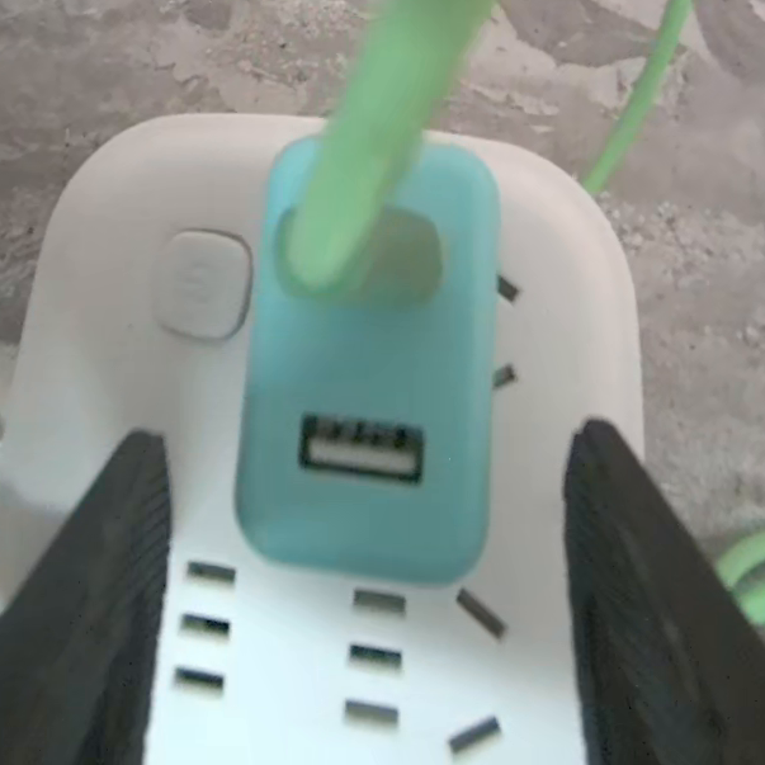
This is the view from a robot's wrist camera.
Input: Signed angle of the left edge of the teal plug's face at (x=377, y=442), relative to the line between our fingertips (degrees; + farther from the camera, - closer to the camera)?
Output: 8
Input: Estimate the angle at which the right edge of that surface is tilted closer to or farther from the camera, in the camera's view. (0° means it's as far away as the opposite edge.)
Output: Closer to the camera by 6°.
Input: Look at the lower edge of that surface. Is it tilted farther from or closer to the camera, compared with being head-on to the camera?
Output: Farther from the camera.
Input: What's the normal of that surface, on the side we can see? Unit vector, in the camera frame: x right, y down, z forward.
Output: x=-0.09, y=0.19, z=-0.98
